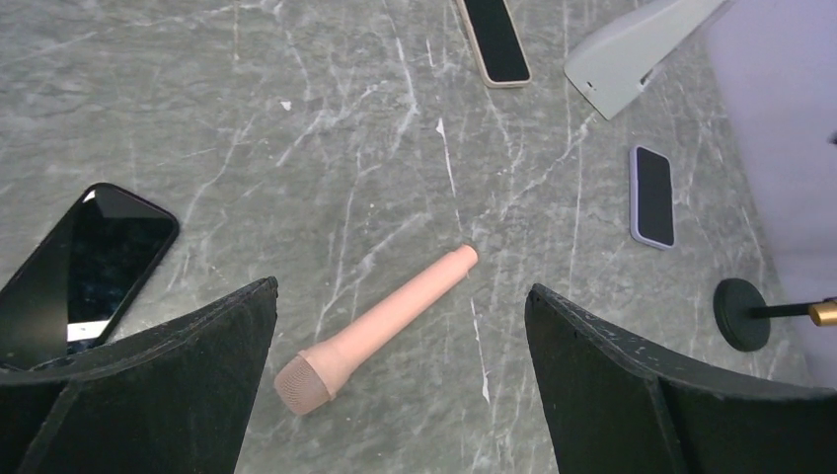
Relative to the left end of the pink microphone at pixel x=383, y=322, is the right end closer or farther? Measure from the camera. farther
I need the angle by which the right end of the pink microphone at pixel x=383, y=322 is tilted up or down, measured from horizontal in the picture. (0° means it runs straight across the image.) up by 39 degrees
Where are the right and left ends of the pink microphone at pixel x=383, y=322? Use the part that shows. x=473, y=249 and x=284, y=402
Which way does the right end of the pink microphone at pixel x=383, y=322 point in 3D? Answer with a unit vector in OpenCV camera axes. (0.68, -0.48, 0.55)
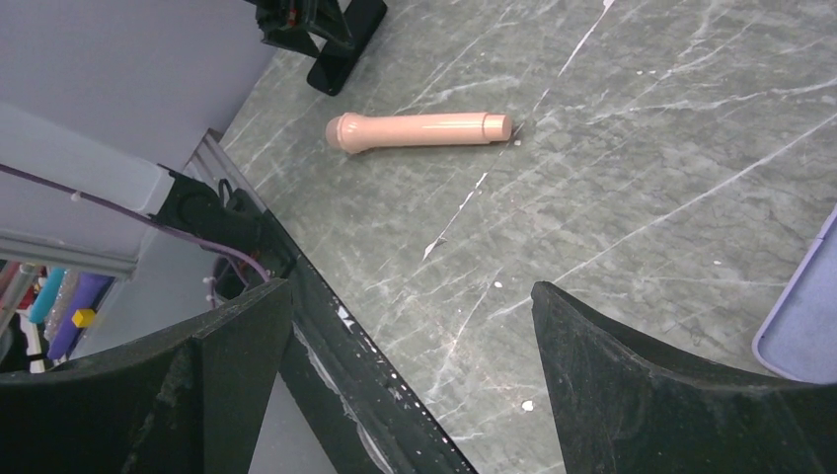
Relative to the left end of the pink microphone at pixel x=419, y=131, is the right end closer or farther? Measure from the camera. closer
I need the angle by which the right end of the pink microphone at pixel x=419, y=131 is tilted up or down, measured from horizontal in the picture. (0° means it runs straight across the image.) up by 2 degrees
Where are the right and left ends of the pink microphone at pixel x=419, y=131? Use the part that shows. x=511, y=128 and x=325, y=133
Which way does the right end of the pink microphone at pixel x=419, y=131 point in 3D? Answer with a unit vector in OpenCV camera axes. (0.85, 0.10, -0.52)
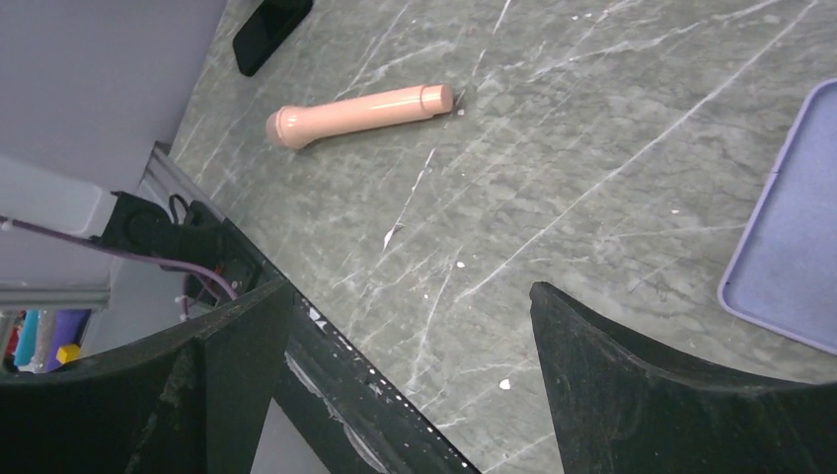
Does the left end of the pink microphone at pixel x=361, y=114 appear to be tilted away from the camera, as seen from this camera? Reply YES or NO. YES
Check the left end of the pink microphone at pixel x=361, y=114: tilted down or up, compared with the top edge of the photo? down
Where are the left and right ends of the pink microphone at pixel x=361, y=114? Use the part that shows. x=266, y=132 and x=453, y=97
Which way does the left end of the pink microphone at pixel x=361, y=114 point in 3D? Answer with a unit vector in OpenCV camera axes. (-0.86, 0.01, 0.51)
